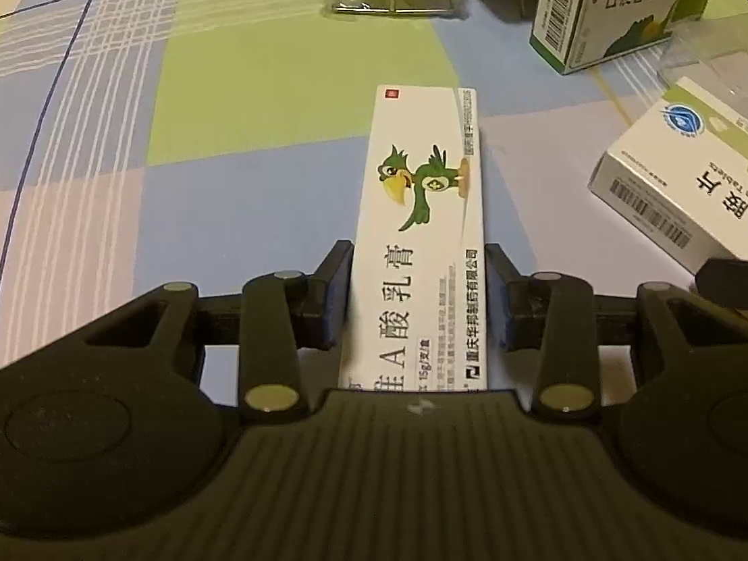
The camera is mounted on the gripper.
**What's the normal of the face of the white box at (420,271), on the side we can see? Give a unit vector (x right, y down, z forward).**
x=-0.06, y=-0.39, z=-0.92

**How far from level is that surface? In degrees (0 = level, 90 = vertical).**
1 degree

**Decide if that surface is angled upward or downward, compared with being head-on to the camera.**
up

